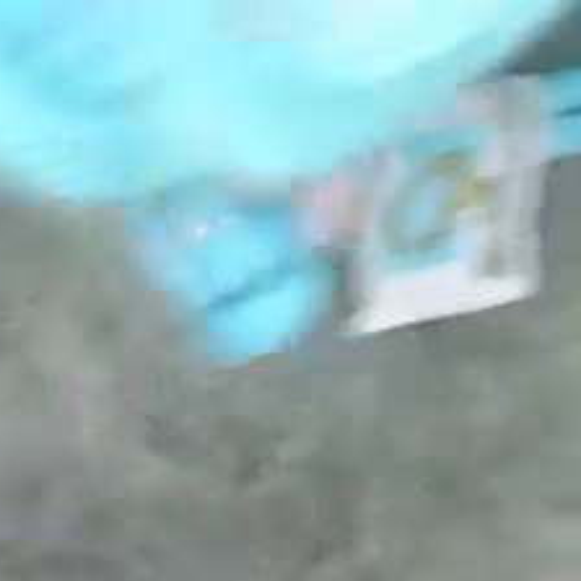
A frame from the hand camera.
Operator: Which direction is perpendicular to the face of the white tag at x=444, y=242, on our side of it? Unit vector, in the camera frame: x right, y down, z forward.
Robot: [0.31, 0.22, -0.93]
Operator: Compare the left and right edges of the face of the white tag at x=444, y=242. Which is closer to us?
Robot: left
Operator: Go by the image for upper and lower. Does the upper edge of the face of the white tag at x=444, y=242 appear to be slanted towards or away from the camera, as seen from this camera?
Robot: towards
